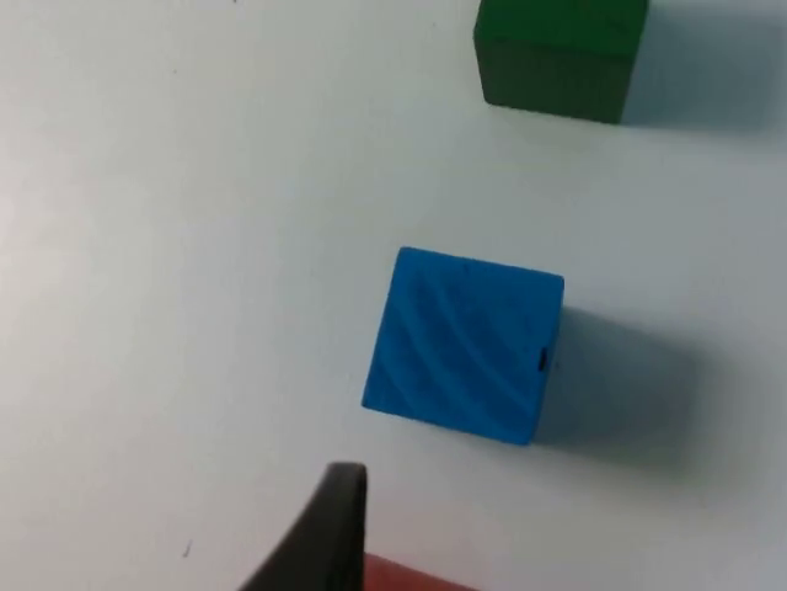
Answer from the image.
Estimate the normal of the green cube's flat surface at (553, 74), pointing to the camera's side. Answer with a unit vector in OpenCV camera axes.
[-0.25, 0.96, -0.15]
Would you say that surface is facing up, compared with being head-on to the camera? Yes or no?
No
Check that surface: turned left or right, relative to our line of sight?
Left
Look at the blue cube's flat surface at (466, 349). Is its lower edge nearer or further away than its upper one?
Nearer
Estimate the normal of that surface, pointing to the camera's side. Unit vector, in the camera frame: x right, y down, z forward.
[-0.20, -0.25, -0.95]
